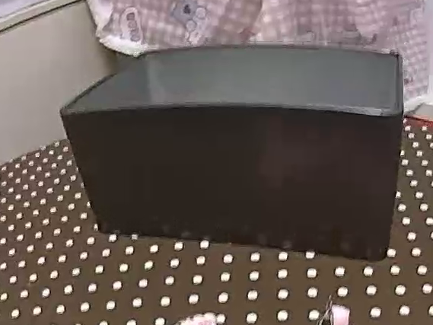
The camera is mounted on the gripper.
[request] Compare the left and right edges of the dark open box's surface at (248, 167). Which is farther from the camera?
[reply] The left edge
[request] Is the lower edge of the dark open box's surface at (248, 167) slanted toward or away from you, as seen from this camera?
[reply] Away from me
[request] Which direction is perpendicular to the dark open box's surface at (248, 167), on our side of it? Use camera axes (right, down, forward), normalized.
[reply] x=-0.31, y=0.49, z=-0.82
